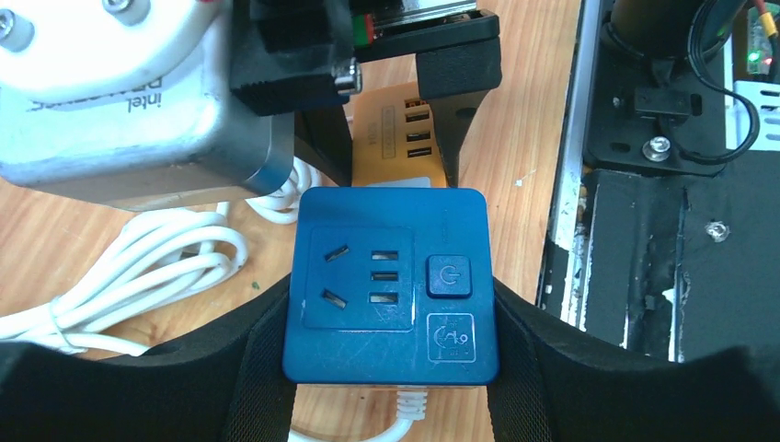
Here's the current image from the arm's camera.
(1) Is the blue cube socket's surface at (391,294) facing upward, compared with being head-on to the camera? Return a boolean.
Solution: True
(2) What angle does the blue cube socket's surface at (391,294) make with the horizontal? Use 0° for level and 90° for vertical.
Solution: 9°
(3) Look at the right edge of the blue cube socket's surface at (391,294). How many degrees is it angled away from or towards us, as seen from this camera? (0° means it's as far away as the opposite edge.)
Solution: 1° towards us
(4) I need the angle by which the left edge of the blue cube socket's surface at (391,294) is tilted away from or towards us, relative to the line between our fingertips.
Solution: 0°
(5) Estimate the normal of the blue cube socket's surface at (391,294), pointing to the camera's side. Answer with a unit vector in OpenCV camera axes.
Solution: x=-0.02, y=-0.40, z=-0.92
